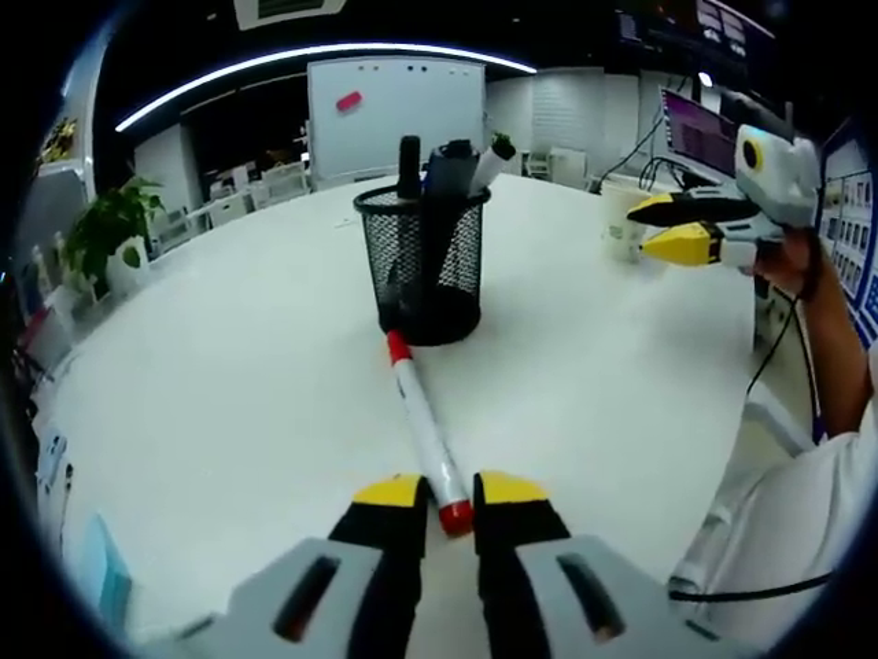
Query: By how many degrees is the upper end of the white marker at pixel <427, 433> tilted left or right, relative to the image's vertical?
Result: 20 degrees left
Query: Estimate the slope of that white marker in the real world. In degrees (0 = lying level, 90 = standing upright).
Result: 1 degree
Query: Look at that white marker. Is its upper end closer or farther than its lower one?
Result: farther
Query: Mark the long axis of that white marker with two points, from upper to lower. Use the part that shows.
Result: <392, 331> and <467, 533>
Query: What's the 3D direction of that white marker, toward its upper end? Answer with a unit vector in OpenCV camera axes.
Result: x=-0.31, y=-0.58, z=0.75
